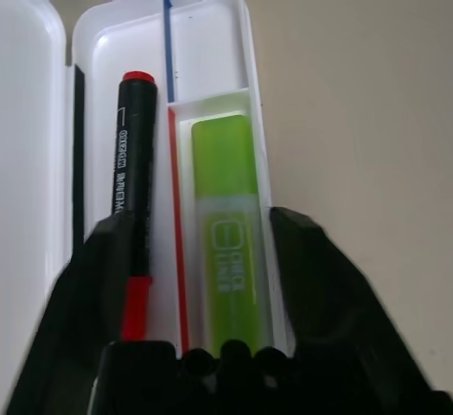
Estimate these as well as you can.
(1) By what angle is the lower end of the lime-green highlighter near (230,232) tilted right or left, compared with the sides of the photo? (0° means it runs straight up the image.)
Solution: Right by 4 degrees
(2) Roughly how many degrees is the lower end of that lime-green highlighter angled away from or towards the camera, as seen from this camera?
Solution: Towards the camera by 7 degrees
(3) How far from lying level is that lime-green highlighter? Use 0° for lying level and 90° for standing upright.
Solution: 1 degree
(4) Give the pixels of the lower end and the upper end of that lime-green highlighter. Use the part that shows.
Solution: (239,354) and (221,117)
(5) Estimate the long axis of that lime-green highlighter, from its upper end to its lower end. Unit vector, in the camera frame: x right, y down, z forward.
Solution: x=0.07, y=0.98, z=-0.19
